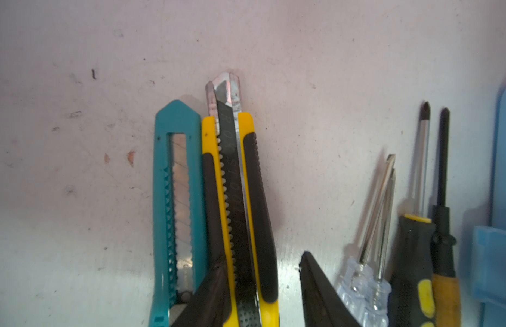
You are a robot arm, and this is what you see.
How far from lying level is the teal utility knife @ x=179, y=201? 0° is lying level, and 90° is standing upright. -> 1 degree
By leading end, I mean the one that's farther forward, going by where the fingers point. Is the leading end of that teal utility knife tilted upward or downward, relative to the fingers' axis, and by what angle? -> 65 degrees upward
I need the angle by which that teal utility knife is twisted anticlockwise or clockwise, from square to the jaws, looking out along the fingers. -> 2 degrees clockwise
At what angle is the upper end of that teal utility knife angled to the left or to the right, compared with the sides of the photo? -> 1 degree to the right
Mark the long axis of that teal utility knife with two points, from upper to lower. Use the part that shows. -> x=180, y=100 and x=177, y=324
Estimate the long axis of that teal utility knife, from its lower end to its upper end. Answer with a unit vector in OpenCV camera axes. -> (0.03, -1.00, -0.04)
